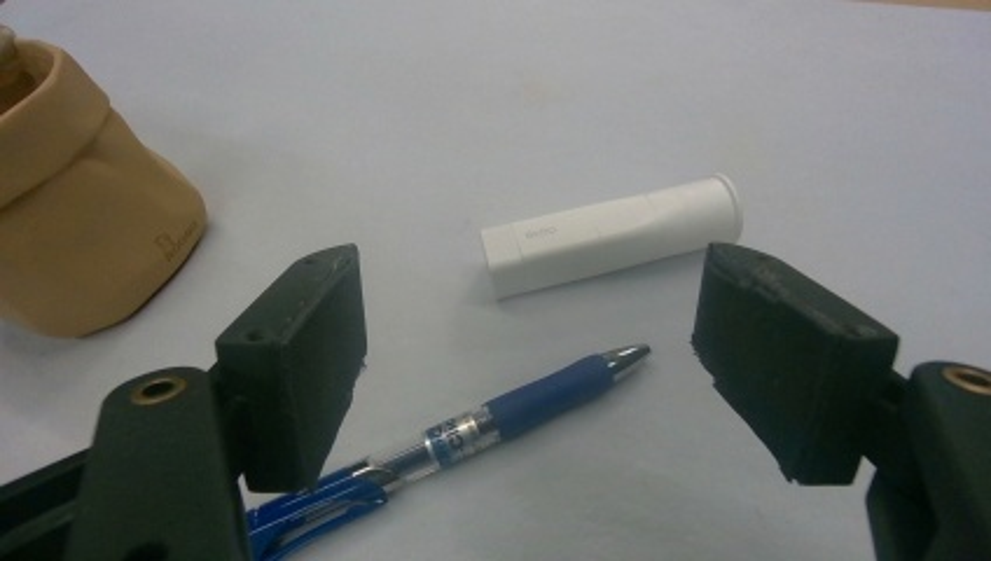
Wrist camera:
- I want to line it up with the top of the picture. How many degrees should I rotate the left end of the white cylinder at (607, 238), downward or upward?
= turn it up by 15°
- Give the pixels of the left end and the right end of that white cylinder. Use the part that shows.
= (489, 268) and (739, 204)
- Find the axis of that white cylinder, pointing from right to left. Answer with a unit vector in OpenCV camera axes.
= [-0.97, 0.25, -0.01]
